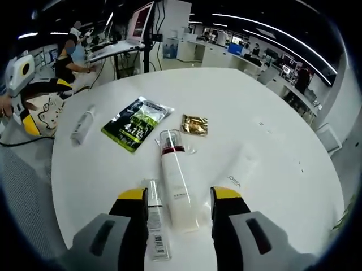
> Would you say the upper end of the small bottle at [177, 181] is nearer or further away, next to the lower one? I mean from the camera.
Further away.
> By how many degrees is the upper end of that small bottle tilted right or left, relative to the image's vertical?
Left by 8 degrees.
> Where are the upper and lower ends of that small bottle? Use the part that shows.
[170, 129] and [185, 231]
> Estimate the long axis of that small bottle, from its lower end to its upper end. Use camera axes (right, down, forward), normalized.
x=-0.15, y=-0.76, z=0.63
